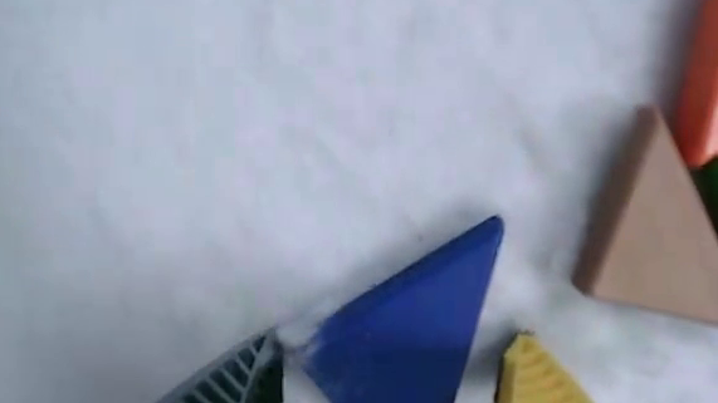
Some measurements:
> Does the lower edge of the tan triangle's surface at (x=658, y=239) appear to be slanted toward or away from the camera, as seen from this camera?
away
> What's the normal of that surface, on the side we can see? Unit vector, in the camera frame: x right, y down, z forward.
x=0.05, y=0.31, z=-0.95
